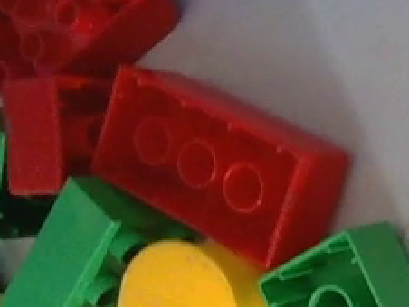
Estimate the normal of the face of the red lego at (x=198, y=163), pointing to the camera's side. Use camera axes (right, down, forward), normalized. [-0.67, -0.08, -0.74]
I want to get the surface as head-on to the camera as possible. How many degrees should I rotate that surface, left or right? turn it right by 43°
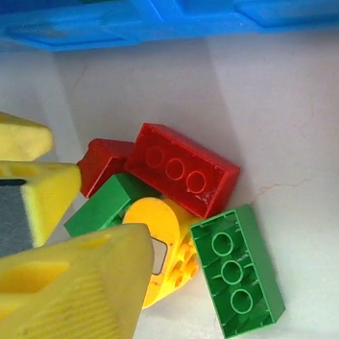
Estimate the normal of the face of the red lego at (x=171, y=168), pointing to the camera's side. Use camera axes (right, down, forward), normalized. [-0.52, -0.03, -0.86]
